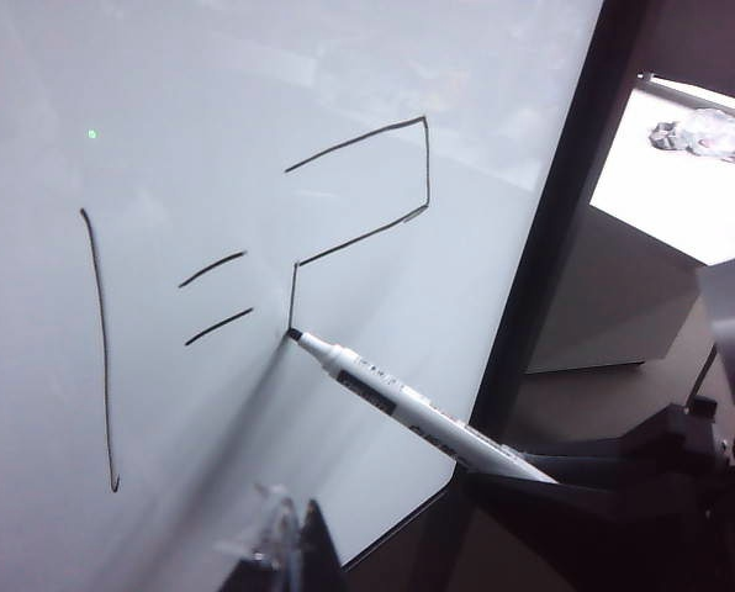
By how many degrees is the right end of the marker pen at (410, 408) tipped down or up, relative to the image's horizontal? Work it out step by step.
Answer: Ends: right (547, 496); left (288, 330)
Result: 33° down
